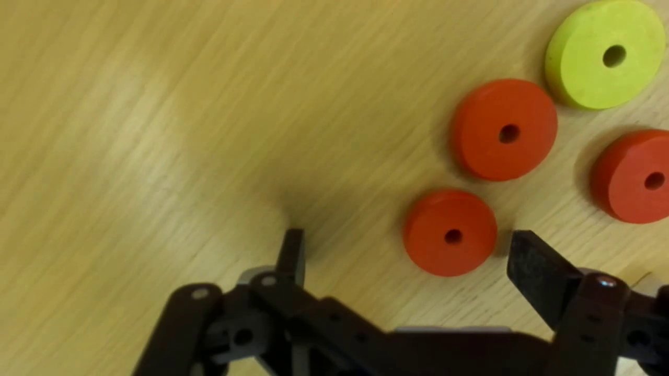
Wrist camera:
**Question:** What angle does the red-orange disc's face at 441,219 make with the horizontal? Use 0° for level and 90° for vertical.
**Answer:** 1°

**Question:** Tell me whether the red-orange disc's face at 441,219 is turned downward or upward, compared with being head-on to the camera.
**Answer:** downward

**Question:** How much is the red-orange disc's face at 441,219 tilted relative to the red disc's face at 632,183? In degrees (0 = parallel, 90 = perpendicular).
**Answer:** 1°

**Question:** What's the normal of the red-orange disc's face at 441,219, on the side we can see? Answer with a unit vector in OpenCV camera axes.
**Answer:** [0.04, 0.36, -0.93]

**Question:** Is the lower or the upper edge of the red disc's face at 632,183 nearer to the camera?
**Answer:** the upper edge

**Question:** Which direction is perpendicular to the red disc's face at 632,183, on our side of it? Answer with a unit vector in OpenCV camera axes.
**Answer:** [0.03, 0.36, -0.93]

